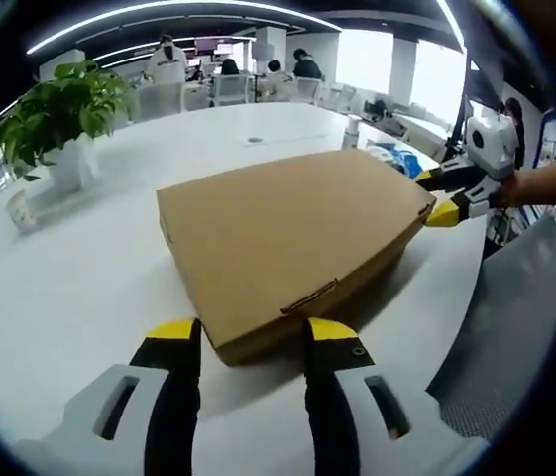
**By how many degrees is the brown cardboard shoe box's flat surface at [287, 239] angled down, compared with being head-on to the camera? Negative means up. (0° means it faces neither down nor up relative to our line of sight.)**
-43

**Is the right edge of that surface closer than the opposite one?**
no

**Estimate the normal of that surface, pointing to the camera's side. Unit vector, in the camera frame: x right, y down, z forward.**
x=0.11, y=-0.68, z=-0.73

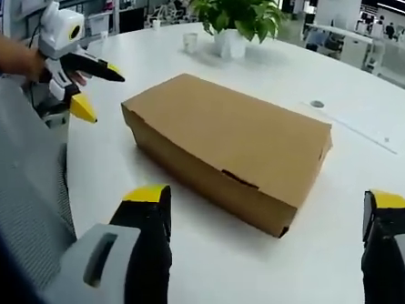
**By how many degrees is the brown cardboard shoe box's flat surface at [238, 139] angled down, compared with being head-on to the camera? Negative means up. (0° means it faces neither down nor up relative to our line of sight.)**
-49

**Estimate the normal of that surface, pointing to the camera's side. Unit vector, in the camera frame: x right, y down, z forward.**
x=-0.08, y=-0.71, z=-0.70

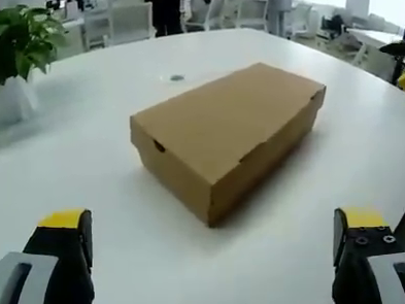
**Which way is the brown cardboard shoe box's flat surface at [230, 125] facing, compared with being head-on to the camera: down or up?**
up

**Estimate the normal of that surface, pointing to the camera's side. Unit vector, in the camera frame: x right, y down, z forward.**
x=-0.02, y=-0.73, z=-0.69

